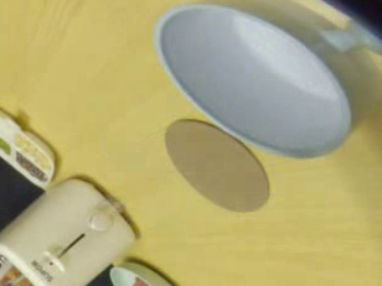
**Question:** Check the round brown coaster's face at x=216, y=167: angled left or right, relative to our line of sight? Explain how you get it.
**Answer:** Normal (right, down, forward): (-0.61, 0.54, -0.59)
Result: left

